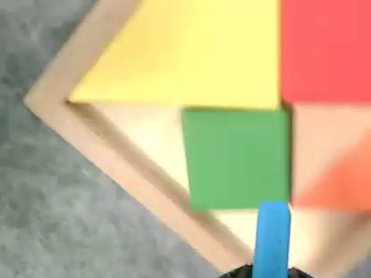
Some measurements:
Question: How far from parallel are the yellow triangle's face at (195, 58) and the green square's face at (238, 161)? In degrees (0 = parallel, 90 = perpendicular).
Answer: 2°.

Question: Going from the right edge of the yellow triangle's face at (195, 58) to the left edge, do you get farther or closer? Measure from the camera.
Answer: Farther.

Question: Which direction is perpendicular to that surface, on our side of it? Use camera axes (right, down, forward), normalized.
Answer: (-0.24, 0.23, -0.94)

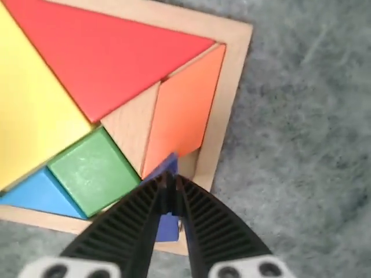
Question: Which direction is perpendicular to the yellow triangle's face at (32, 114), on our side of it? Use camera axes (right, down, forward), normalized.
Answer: (-0.05, 0.26, -0.97)

